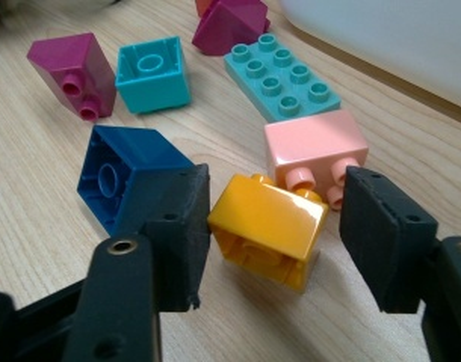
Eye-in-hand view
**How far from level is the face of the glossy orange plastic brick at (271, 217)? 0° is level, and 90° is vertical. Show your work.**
Normal (right, down, forward): (-0.19, -0.53, -0.83)
Up: (-0.15, -0.56, -0.81)
Result: 3°

